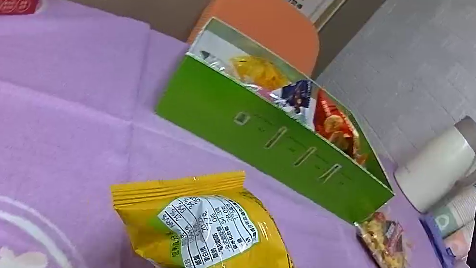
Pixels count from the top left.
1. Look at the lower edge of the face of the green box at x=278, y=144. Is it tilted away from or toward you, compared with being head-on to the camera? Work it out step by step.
Normal (right, down, forward): [-0.04, 0.53, -0.85]
Result: Away
